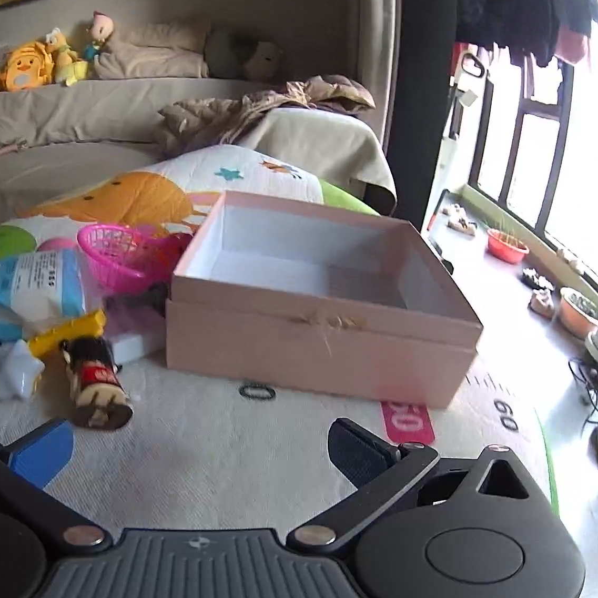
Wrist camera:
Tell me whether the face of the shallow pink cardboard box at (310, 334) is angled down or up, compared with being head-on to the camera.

Down.

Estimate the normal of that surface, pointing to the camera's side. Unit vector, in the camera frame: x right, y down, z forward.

[0.00, 0.47, -0.88]

